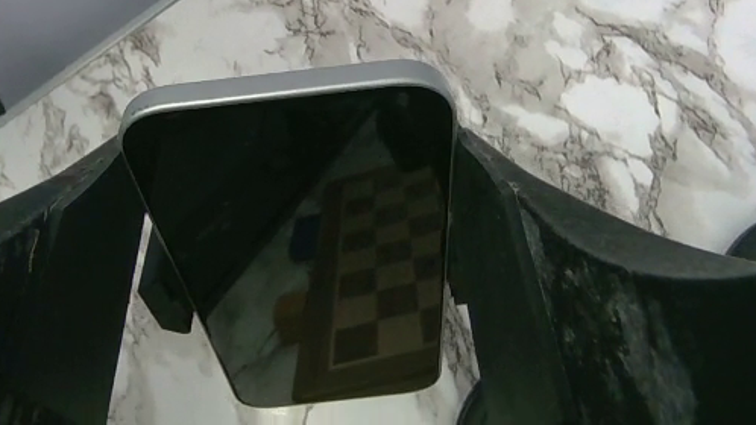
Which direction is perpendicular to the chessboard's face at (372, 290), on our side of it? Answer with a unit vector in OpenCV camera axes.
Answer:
x=0.08, y=0.77, z=-0.63
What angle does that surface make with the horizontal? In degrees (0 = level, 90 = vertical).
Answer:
63°
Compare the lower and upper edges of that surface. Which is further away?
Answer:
The lower edge
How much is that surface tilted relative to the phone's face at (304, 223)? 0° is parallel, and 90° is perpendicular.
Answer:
1°
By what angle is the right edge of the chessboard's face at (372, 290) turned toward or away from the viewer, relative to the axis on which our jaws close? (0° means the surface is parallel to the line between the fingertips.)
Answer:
0°
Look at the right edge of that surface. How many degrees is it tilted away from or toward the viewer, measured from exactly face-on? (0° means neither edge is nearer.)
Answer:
Away from the viewer by 7°
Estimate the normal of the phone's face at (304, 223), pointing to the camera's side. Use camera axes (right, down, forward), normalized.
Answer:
x=0.08, y=0.78, z=-0.63
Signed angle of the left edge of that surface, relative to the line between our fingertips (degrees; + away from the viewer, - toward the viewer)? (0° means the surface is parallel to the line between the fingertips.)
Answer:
-1
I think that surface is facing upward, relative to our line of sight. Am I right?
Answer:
No
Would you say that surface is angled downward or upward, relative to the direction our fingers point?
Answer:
Upward
